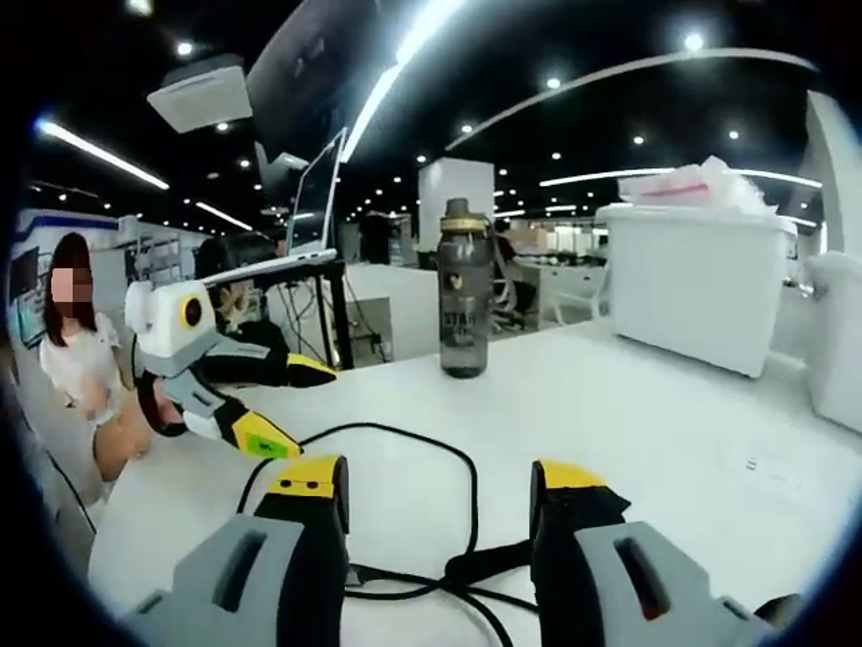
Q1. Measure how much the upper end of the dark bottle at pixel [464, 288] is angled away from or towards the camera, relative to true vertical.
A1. Away by 5°

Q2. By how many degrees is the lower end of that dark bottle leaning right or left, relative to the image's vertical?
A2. Left by 2°

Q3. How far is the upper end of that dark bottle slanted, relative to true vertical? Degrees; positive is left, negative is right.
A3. -2

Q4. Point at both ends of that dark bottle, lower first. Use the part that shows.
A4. [461, 377] and [466, 198]

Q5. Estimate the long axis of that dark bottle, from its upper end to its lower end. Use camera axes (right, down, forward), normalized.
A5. (-0.01, 0.99, 0.17)

